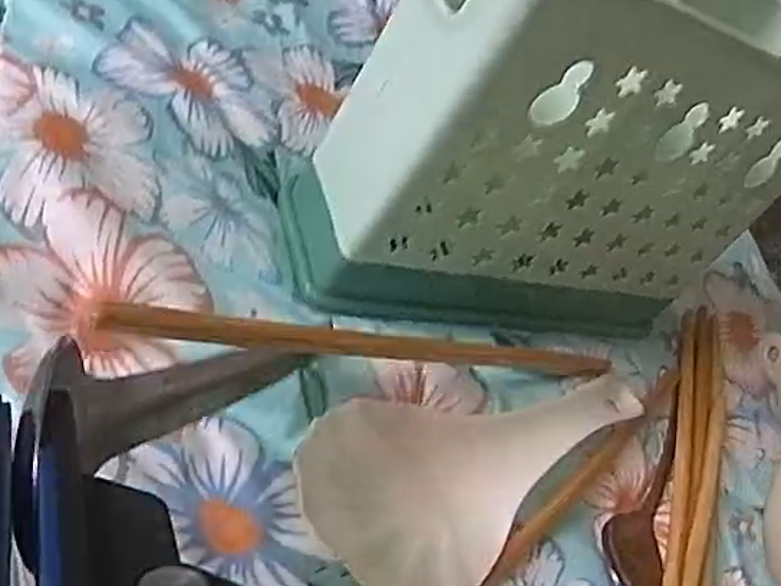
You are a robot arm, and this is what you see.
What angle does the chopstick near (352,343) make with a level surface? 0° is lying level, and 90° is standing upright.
2°
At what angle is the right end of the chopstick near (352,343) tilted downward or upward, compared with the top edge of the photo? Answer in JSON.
{"direction": "down", "degrees": 6}
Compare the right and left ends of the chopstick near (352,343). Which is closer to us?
The left end
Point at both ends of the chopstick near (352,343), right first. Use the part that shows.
(609,365) and (93,314)
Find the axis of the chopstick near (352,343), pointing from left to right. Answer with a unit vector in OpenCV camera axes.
(0.79, 0.11, 0.60)
